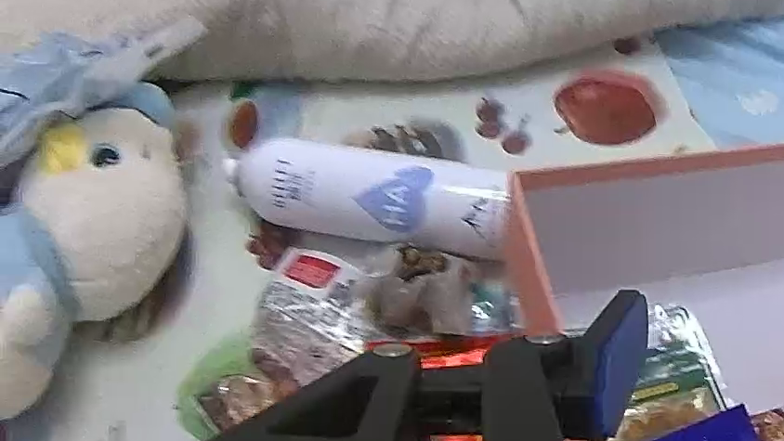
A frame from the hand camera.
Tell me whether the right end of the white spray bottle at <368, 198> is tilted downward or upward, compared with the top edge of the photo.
Down.
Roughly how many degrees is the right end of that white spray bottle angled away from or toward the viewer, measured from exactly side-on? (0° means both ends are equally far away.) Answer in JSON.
{"direction": "toward", "degrees": 16}
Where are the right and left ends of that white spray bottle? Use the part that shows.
<508, 216> and <230, 176>
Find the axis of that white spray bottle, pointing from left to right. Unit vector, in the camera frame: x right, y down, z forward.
[0.97, 0.12, -0.22]
